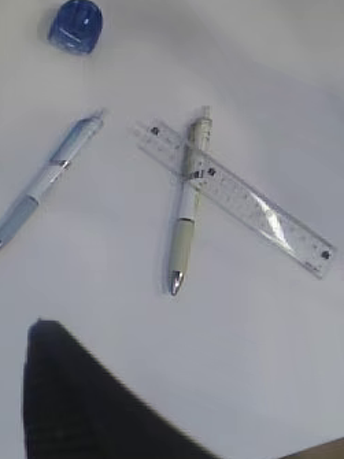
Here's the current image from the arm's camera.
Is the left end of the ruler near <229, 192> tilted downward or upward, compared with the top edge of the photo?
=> up
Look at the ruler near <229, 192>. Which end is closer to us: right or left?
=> left
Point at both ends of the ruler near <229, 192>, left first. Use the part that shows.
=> <137, 125> and <331, 267>
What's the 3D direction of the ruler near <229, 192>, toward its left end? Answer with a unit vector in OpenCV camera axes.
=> (-0.76, -0.62, -0.19)
